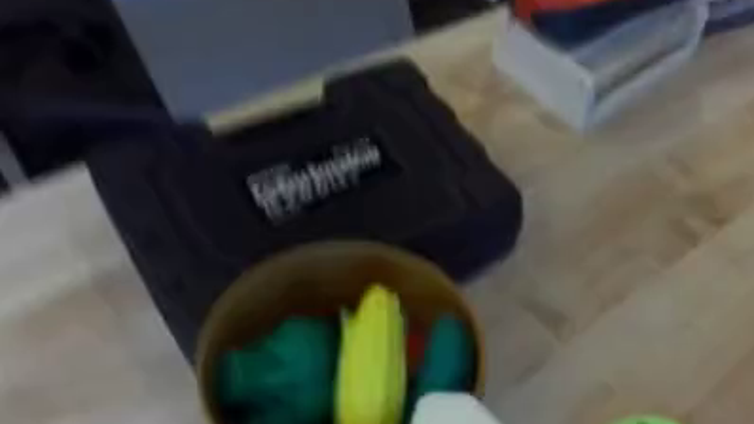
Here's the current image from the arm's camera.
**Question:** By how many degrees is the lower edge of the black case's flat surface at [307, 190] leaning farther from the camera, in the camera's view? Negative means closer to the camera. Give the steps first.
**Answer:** Normal (right, down, forward): [-0.03, -0.65, -0.76]
Result: -42

